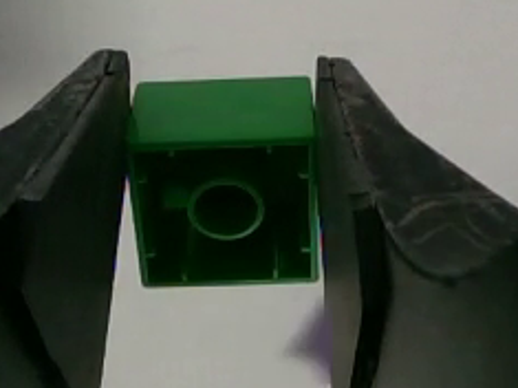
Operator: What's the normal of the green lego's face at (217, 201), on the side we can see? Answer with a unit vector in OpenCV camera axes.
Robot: (0.06, 0.57, -0.82)
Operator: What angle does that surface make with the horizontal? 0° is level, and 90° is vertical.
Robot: 27 degrees.
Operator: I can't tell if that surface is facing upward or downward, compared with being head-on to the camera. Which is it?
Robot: Down.
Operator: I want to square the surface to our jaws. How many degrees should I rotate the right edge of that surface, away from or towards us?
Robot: Turn it towards us by 4 degrees.
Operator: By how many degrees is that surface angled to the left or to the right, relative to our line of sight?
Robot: Right by 1 degree.
